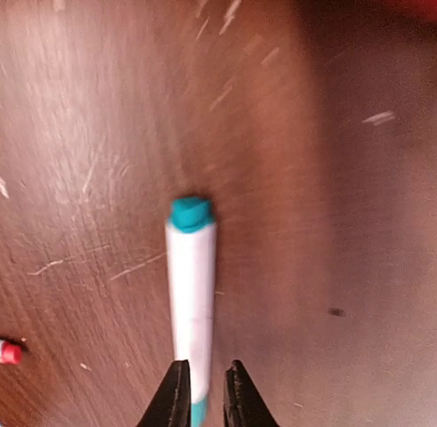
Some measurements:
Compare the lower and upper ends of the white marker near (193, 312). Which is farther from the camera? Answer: the lower end
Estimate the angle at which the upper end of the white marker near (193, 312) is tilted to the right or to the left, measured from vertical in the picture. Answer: to the left by 4 degrees
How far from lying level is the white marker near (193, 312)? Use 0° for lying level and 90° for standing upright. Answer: 1 degree
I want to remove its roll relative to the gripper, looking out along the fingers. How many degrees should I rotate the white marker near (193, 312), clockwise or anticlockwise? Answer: 0 degrees
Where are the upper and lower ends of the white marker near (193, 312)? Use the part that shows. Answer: (186, 198) and (202, 426)
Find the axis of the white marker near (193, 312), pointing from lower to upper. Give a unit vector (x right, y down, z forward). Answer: (-0.01, -0.90, -0.43)
